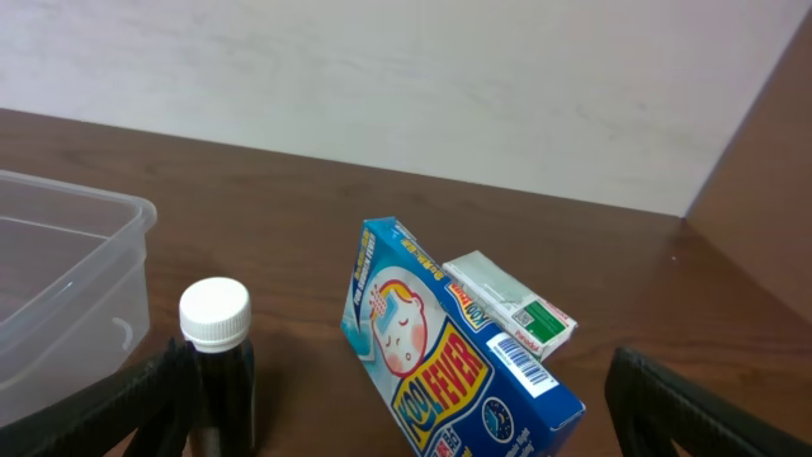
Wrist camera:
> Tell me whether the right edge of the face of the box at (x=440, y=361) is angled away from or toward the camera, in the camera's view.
toward
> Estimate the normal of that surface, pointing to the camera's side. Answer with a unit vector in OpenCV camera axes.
(-0.80, 0.04, -0.60)
